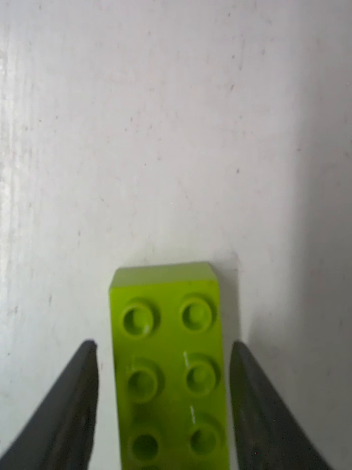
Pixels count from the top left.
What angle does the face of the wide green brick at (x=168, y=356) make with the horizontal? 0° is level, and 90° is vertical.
5 degrees

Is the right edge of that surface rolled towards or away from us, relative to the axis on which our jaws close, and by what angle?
6 degrees away

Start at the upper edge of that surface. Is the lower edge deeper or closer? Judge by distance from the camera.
deeper

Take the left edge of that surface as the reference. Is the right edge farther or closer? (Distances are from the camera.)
farther

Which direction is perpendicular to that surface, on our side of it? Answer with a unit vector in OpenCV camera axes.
x=0.16, y=0.14, z=-0.98

